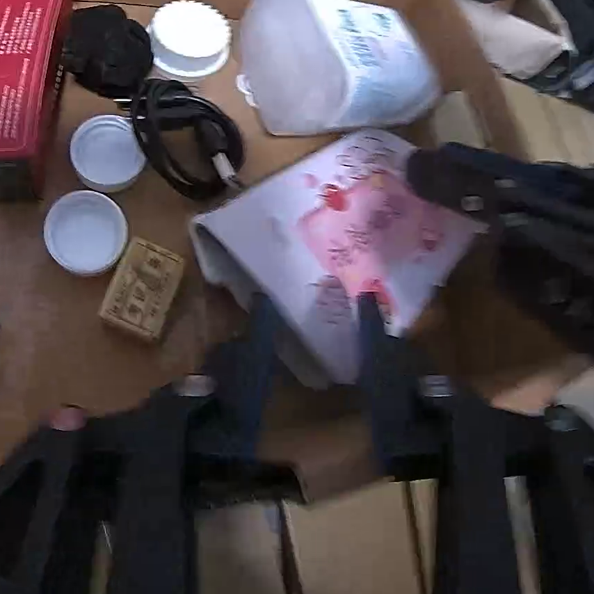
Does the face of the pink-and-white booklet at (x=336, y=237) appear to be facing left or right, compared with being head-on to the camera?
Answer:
Right.
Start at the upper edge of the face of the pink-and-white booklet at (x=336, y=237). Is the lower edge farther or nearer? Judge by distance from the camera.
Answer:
Nearer.
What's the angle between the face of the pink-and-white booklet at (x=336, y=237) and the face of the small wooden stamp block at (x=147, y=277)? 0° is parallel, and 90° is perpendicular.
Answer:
13 degrees.
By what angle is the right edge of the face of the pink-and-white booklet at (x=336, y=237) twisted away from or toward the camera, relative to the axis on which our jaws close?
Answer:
Away from the camera by 18 degrees.
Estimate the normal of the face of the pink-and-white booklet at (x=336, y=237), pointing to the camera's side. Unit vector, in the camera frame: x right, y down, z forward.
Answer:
(0.30, -0.40, -0.87)
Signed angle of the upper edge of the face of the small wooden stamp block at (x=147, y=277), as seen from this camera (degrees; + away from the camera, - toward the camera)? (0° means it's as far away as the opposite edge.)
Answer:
13
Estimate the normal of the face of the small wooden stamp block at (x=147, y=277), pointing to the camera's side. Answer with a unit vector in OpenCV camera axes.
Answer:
(0.40, -0.20, -0.89)
